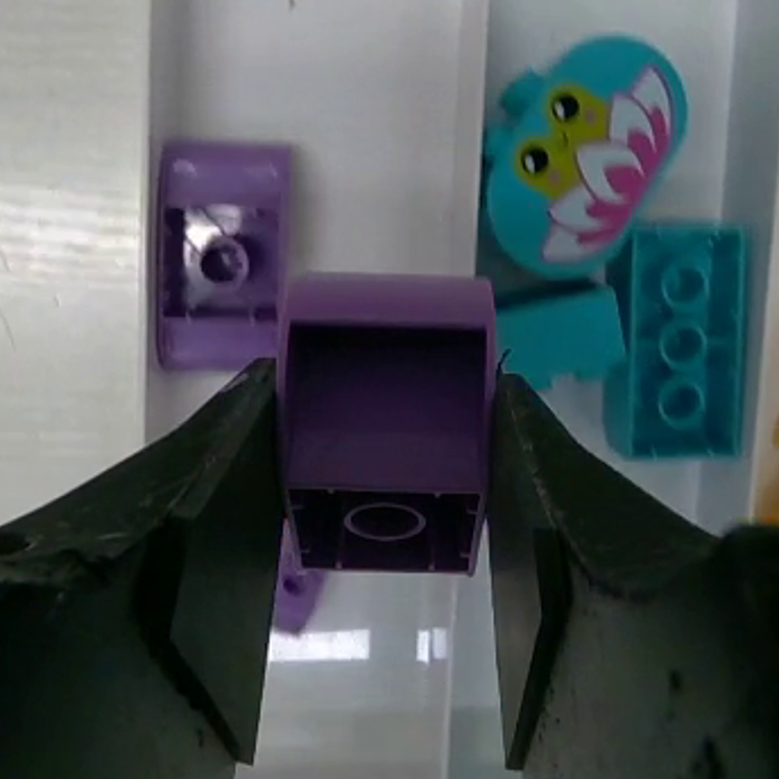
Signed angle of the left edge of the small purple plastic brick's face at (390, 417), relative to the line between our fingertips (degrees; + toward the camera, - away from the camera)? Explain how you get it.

Normal (right, down, forward): [-0.02, -0.26, -0.97]
Line between the fingertips: [1.00, 0.01, -0.04]
Result: 1

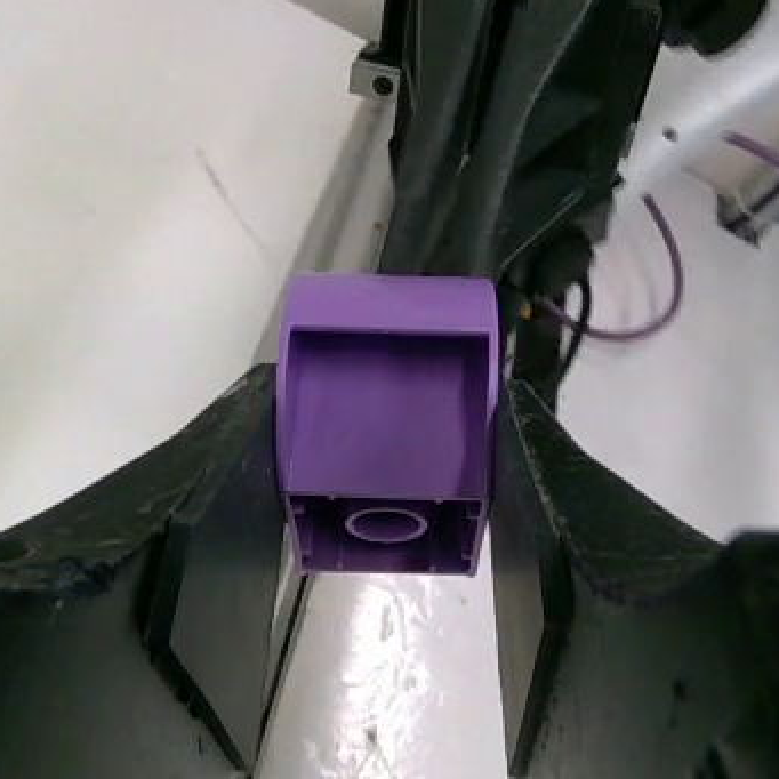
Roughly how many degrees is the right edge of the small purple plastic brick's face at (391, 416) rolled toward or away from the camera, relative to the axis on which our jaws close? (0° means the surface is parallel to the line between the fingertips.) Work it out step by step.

Normal (right, down, forward): [-0.01, -0.12, -0.99]
Line between the fingertips: [1.00, 0.01, -0.04]
Result: 2 degrees away from the camera

